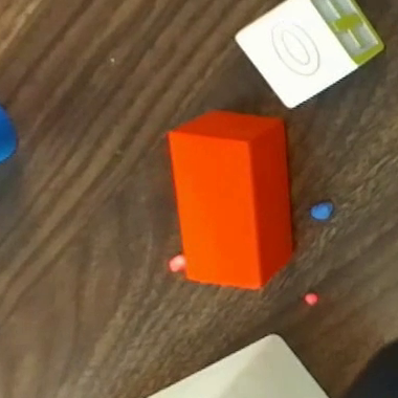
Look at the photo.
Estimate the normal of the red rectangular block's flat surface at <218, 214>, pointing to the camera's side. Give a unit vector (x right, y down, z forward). x=-0.49, y=0.40, z=-0.77
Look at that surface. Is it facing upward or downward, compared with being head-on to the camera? Downward
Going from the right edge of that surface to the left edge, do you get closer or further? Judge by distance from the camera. Further
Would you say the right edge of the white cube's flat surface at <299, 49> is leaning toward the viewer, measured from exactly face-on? Yes
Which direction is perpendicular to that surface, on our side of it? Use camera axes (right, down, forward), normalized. x=-0.49, y=0.42, z=-0.76
